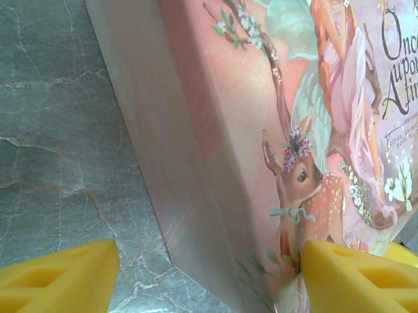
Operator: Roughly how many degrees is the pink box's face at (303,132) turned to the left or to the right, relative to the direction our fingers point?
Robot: To the right by 39°.
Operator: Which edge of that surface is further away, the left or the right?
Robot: The right edge.
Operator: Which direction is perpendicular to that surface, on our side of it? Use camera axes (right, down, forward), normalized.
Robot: x=0.58, y=0.00, z=-0.81
